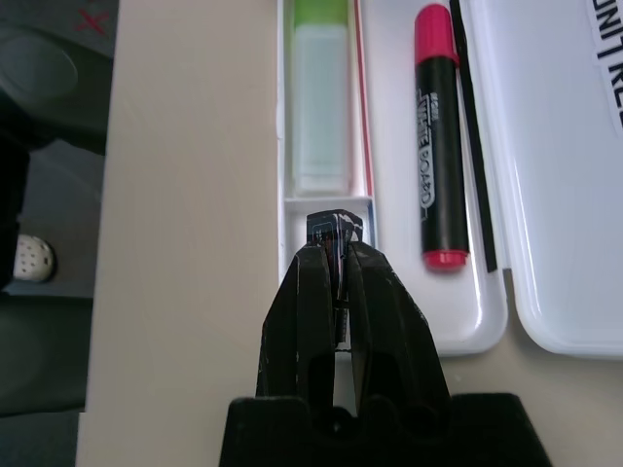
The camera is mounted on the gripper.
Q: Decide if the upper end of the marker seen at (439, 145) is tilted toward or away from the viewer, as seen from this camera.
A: away
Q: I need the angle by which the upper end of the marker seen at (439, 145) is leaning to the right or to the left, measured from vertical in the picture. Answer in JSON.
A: {"direction": "left", "degrees": 3}
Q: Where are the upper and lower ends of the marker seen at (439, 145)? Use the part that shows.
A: (431, 4) and (446, 270)
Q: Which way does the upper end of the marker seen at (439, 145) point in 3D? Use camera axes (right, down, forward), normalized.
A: [0.03, -0.97, 0.23]
